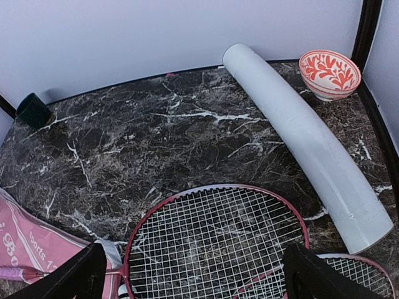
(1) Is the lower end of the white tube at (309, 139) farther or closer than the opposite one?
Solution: Closer
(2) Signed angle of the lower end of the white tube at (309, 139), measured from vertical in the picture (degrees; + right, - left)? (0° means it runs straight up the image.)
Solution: 36
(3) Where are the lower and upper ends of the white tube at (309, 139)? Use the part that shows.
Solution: (372, 244) and (229, 47)
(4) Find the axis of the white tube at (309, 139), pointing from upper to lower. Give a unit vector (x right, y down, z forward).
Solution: [0.33, 0.76, -0.56]
